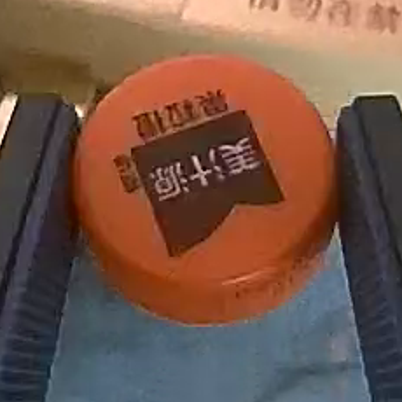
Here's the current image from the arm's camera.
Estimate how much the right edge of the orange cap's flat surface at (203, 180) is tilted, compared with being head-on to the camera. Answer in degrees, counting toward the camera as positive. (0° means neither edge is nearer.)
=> 5
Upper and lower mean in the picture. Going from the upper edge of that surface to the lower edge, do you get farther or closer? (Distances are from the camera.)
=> closer
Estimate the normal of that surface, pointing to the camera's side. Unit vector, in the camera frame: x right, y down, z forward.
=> (-0.08, -0.33, -0.94)
